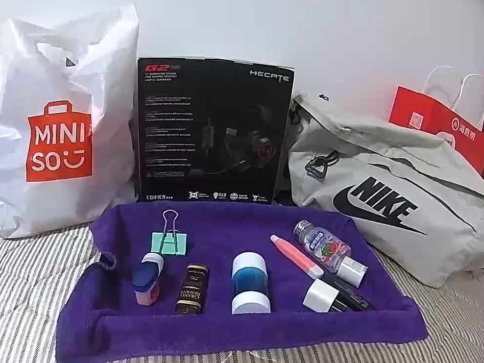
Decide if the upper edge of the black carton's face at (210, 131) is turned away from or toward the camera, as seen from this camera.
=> toward
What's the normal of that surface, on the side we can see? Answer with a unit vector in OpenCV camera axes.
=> (0.20, 0.38, -0.90)
